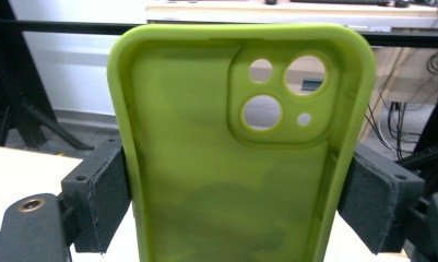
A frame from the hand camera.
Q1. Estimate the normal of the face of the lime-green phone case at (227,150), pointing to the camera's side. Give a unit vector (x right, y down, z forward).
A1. x=0.00, y=0.37, z=-0.93

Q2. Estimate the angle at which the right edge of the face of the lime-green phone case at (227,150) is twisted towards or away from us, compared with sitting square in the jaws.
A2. towards by 3°

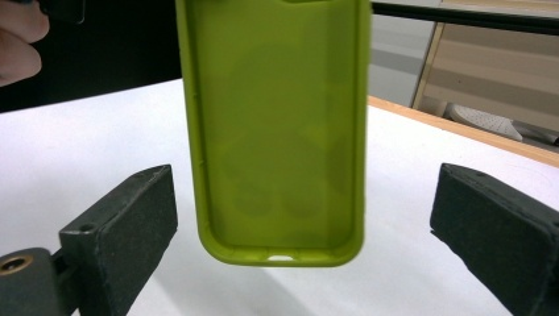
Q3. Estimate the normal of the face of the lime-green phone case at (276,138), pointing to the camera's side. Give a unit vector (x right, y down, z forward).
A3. x=-0.12, y=0.23, z=-0.97

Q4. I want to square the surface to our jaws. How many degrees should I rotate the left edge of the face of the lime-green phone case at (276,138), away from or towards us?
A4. turn it towards us by 7°

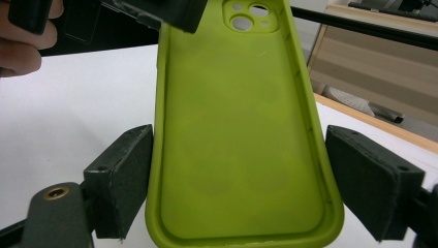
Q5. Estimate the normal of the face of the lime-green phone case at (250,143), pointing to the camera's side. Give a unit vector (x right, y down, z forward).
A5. x=0.06, y=-0.39, z=-0.92

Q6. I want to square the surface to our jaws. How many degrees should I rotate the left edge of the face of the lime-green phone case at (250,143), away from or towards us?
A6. turn it away from us by 3°

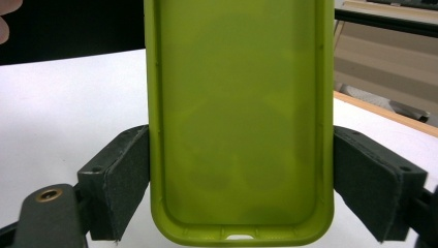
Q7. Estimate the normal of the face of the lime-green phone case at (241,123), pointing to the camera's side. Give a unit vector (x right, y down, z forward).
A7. x=-0.02, y=0.02, z=-1.00

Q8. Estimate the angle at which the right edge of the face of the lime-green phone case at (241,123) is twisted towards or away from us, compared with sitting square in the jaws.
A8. towards by 2°

